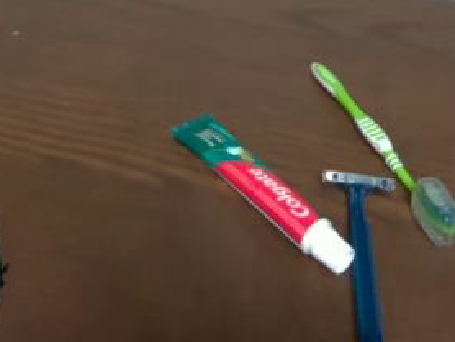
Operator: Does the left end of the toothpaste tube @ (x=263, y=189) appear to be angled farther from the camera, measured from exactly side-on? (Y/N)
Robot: Y
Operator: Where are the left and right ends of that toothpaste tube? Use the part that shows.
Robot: (x=183, y=117) and (x=348, y=266)
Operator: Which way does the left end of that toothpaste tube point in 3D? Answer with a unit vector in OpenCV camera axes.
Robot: x=-0.60, y=-0.55, z=0.58
